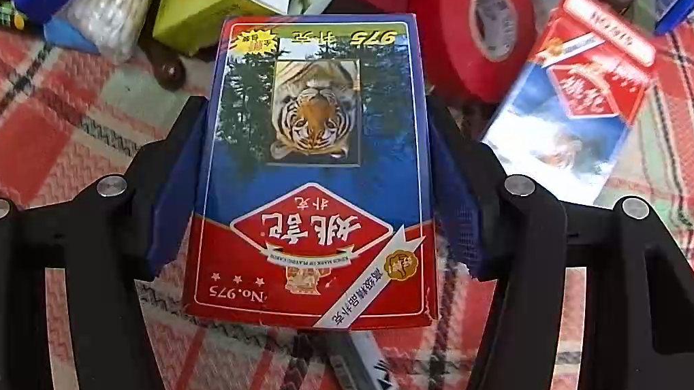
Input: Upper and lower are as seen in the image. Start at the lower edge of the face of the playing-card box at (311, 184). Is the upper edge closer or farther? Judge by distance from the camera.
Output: farther
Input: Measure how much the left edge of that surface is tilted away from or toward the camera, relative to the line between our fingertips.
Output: away by 5 degrees
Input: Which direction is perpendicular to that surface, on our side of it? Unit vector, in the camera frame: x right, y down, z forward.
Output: [-0.02, -0.20, -0.98]
